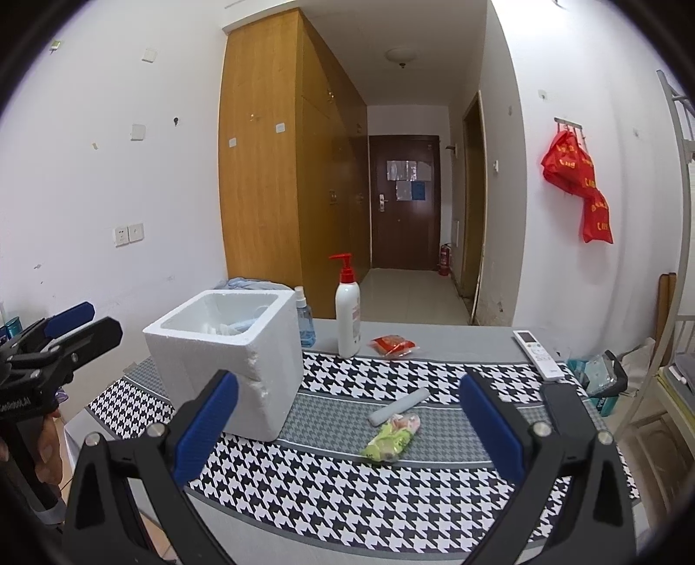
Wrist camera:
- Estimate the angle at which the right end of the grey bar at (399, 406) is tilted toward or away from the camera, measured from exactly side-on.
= 31° away
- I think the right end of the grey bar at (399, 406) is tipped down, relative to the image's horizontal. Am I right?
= nope
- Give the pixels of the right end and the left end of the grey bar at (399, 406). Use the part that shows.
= (428, 390) and (368, 421)
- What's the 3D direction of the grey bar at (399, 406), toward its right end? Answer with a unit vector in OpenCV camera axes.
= [0.87, -0.17, 0.47]
